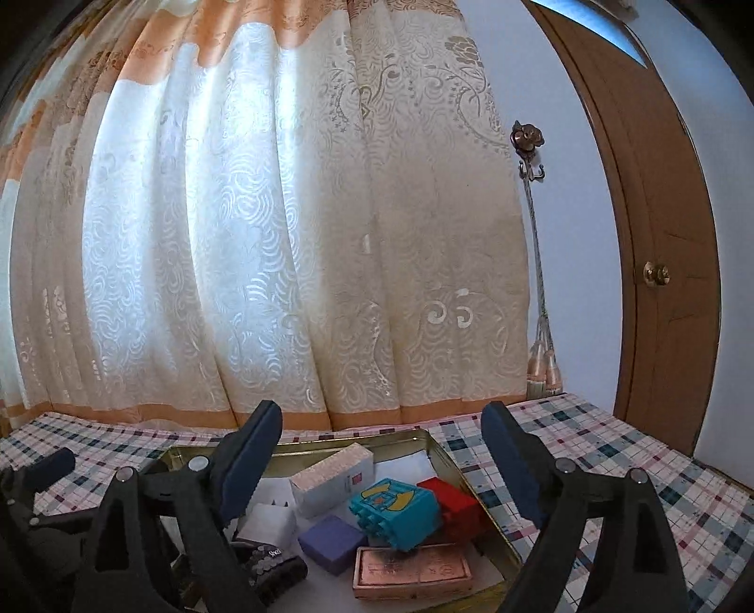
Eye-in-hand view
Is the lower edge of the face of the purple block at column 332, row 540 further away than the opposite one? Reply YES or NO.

NO

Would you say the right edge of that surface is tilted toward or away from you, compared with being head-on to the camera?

toward

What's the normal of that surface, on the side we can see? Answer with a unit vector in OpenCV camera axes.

(-0.09, -0.99, -0.13)

